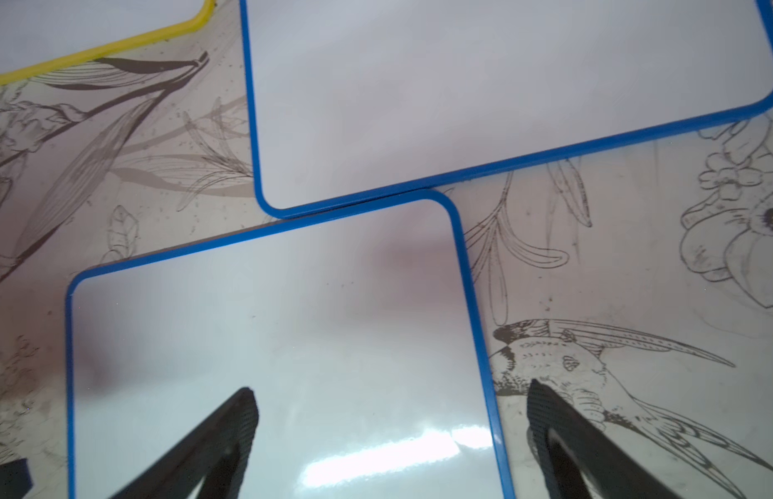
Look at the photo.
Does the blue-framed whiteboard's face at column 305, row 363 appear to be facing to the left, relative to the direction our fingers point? Yep
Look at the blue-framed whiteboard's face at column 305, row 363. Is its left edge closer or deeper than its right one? Deeper
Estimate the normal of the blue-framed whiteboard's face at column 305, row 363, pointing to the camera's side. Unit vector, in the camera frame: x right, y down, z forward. (-0.22, -0.08, -0.97)
